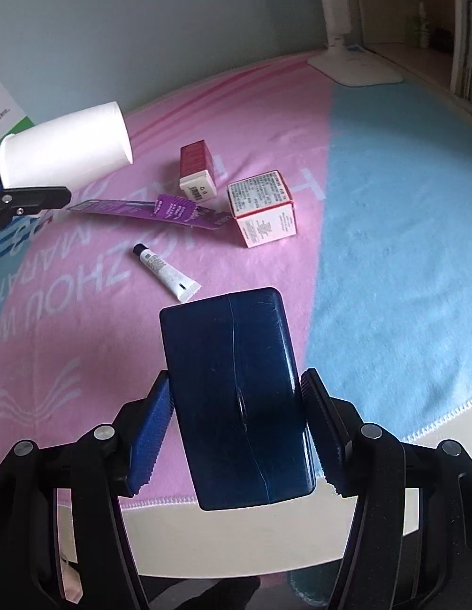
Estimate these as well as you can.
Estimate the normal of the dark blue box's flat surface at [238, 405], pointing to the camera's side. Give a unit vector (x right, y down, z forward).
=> [-0.08, -0.17, -0.98]
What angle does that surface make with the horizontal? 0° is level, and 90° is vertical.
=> 17°
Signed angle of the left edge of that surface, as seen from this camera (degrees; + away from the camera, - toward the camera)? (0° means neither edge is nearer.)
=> 4
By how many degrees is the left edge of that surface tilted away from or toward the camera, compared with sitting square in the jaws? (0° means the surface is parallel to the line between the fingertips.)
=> 5° away
